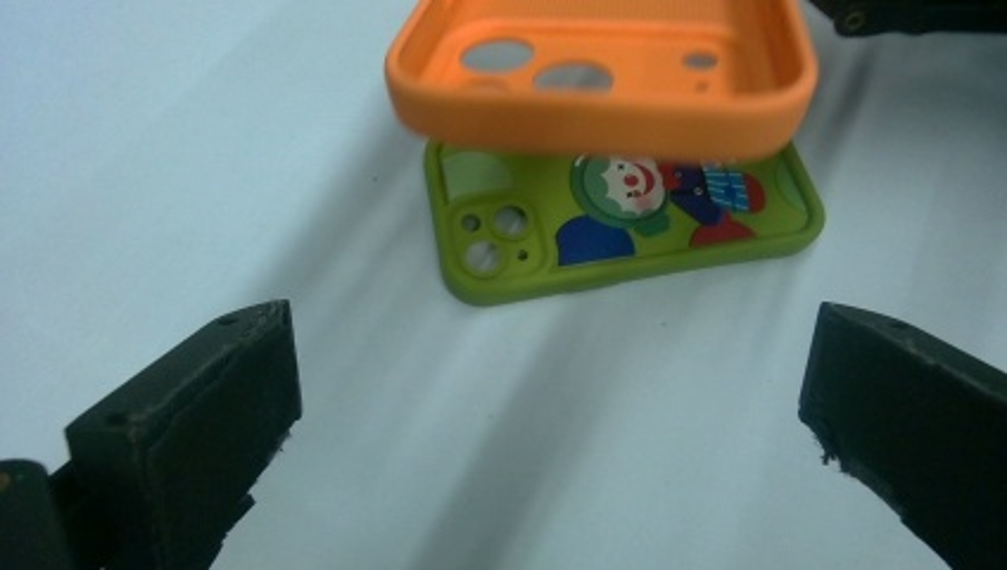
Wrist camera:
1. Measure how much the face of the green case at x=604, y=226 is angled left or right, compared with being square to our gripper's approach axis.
6° right
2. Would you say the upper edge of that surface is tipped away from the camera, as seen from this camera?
yes
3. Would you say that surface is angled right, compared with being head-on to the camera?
yes
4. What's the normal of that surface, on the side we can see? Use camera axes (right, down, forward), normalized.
x=0.08, y=-0.39, z=-0.92
